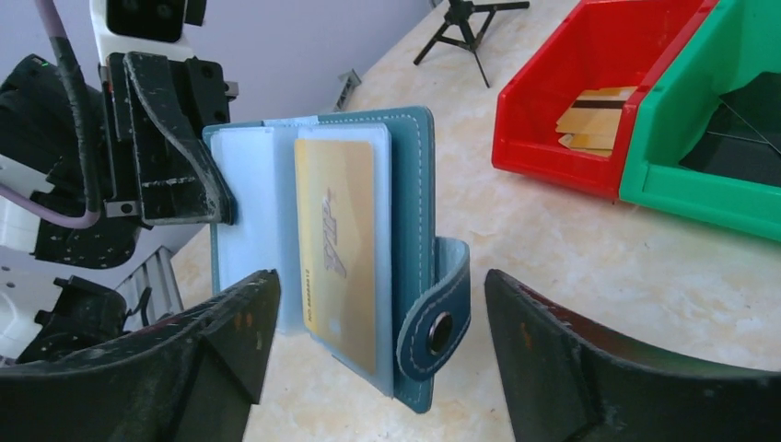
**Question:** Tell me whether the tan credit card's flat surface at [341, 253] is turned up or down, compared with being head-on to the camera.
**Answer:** down

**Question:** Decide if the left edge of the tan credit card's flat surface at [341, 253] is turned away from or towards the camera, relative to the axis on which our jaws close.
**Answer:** away

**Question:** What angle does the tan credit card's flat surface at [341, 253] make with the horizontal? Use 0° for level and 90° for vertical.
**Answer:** 45 degrees

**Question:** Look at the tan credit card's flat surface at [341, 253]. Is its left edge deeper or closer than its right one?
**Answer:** deeper

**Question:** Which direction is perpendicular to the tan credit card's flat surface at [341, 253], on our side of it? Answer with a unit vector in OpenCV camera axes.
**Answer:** (-0.76, 0.12, -0.63)

